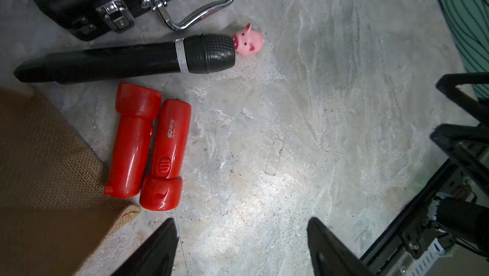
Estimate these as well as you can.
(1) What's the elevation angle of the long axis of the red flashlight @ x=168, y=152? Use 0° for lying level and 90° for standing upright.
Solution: 3 degrees
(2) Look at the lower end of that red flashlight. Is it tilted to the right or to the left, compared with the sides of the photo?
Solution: left
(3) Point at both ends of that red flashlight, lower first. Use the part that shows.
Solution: x=158, y=210 and x=177, y=100
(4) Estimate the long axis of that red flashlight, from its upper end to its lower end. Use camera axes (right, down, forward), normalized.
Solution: [-0.15, 0.99, -0.01]
